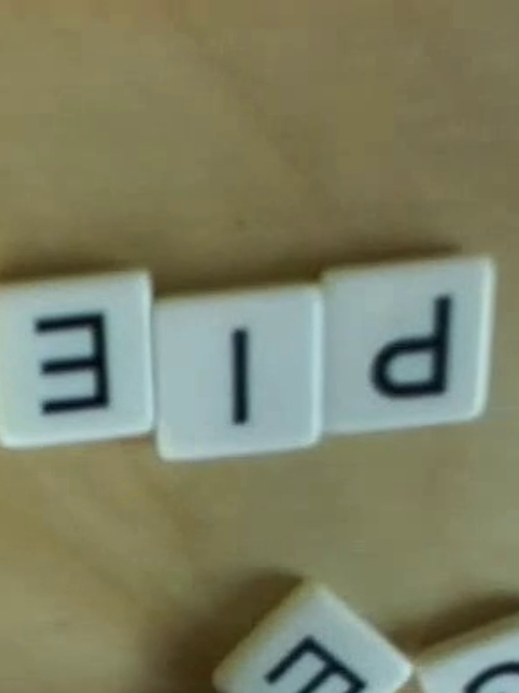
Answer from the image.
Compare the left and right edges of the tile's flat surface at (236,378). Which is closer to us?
The left edge.
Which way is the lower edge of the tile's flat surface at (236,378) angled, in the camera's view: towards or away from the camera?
Away from the camera.
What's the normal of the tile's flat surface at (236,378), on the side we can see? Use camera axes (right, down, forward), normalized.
x=0.19, y=0.22, z=-0.96
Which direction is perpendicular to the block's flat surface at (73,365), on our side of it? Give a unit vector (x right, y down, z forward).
x=0.21, y=0.20, z=-0.96
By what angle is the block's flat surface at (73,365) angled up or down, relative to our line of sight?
12 degrees down.
